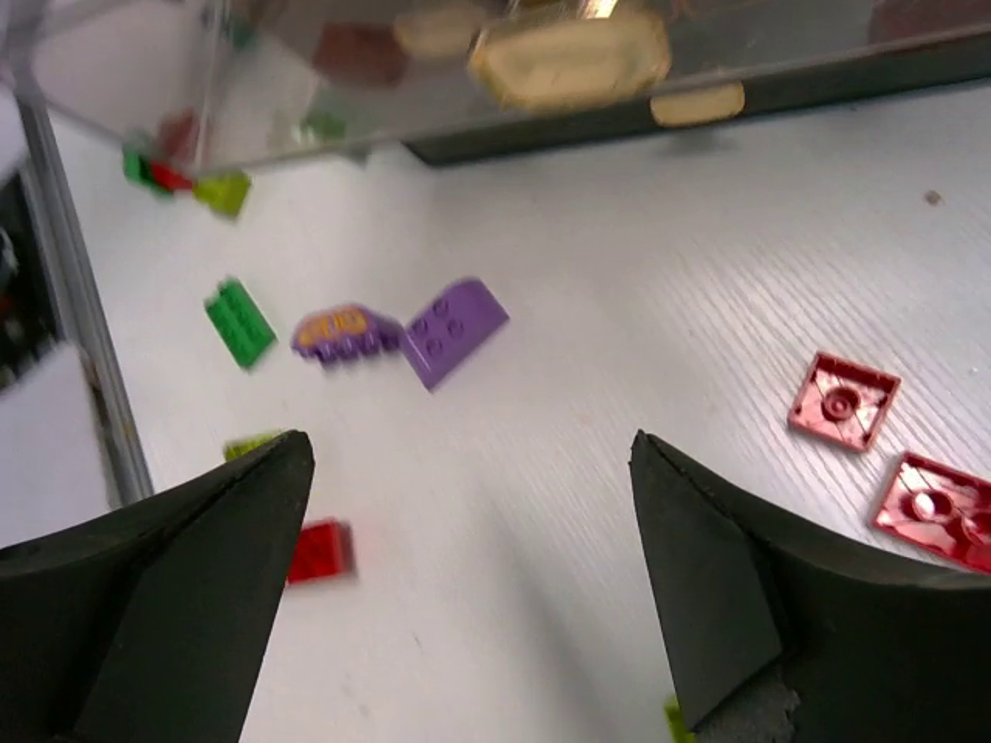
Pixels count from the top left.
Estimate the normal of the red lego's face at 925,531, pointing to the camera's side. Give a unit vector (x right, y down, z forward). [-0.59, -0.07, -0.81]
